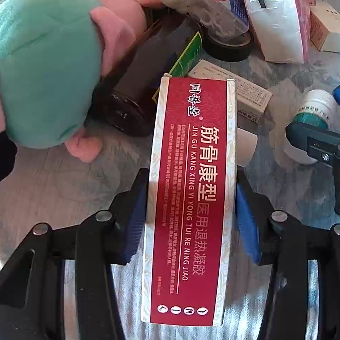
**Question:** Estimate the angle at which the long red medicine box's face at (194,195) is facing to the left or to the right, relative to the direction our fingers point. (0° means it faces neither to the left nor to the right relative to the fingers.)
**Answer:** 1 degree left

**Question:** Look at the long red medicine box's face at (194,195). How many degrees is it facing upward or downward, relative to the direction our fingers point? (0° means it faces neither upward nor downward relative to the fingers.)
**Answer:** 36 degrees up

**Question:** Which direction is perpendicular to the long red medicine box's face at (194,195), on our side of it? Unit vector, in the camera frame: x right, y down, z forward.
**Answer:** x=-0.08, y=-0.13, z=-0.99

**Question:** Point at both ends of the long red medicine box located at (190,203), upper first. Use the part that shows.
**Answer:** (198,76) and (180,327)

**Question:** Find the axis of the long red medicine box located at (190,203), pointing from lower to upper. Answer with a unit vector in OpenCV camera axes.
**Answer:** x=0.09, y=-0.99, z=0.13

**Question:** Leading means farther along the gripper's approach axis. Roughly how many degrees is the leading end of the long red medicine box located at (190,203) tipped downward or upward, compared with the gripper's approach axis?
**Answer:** 54 degrees up

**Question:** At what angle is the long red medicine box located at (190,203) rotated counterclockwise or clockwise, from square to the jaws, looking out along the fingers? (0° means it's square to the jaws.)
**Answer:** 5 degrees CW

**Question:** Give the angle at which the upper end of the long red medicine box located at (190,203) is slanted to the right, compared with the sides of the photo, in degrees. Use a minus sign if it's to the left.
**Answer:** 4

